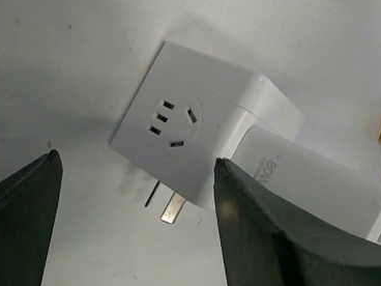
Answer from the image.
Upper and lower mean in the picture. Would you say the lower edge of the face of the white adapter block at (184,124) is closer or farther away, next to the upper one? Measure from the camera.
Closer.
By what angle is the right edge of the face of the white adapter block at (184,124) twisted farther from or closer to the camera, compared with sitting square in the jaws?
37 degrees closer.
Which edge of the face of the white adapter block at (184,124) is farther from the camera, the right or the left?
Left.
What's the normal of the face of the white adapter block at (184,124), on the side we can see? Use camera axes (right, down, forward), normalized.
(-0.53, -0.26, -0.80)
